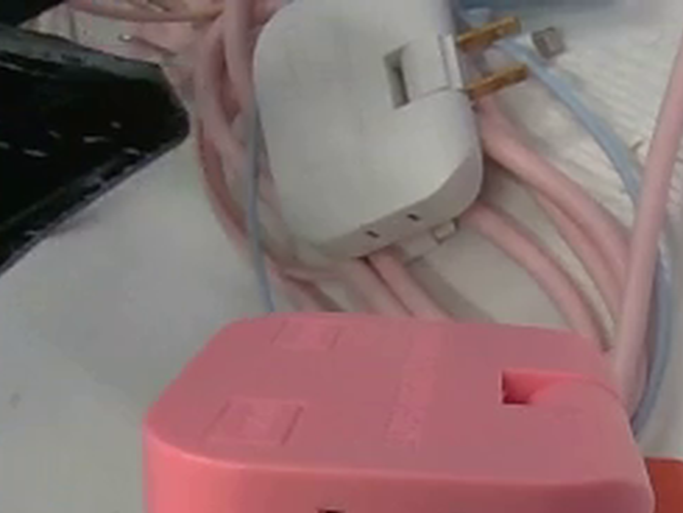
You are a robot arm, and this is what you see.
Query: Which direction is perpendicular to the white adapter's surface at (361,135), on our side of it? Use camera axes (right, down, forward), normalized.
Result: x=-0.51, y=-0.25, z=-0.82
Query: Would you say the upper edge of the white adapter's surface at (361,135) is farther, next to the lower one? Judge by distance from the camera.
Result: Yep
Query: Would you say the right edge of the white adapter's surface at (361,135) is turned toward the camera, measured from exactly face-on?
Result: Yep
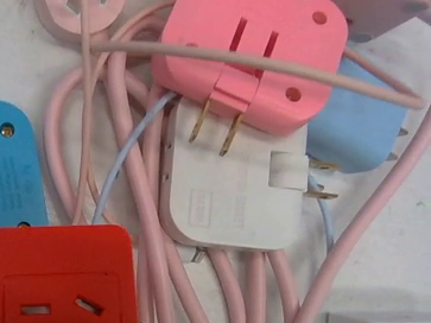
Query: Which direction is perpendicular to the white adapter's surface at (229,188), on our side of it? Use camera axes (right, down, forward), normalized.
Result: x=0.41, y=-0.20, z=-0.89
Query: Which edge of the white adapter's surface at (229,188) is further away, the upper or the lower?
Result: The upper edge
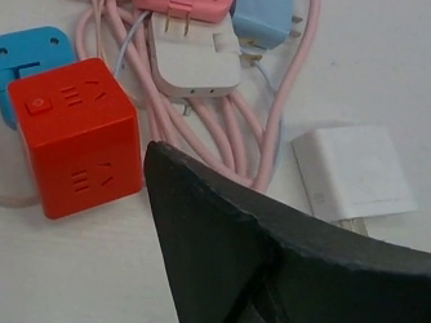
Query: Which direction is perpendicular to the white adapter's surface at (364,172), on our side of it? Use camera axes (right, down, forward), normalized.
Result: x=0.38, y=-0.23, z=-0.89
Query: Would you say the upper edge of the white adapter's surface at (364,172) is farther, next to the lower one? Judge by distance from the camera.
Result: Yep
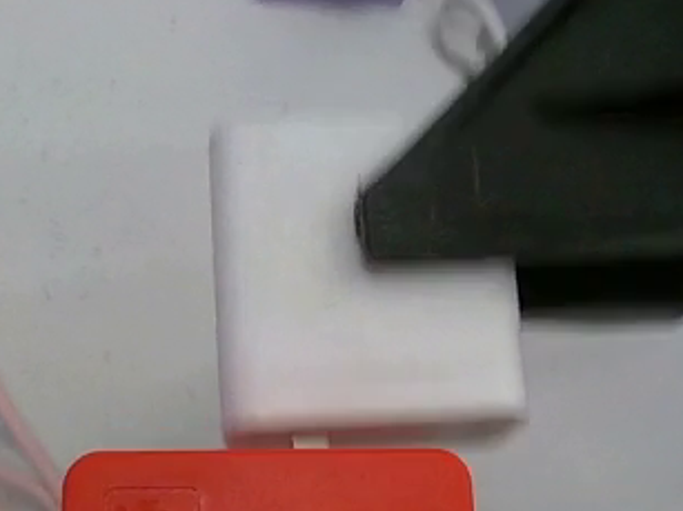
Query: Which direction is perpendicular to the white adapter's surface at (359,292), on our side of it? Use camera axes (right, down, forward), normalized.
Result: x=0.17, y=-0.42, z=-0.89
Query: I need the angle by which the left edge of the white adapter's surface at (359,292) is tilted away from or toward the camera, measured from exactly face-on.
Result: 12° toward the camera
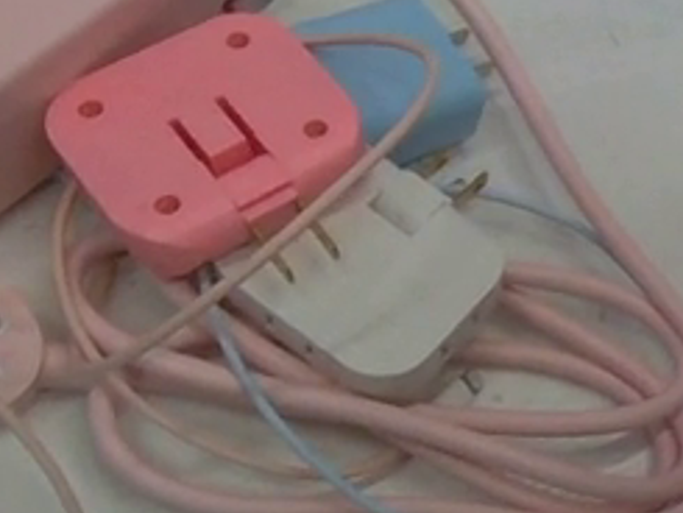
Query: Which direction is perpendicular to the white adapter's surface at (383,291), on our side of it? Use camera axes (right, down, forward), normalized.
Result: x=-0.01, y=-0.51, z=-0.86
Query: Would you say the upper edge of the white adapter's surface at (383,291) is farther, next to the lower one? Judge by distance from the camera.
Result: Yep
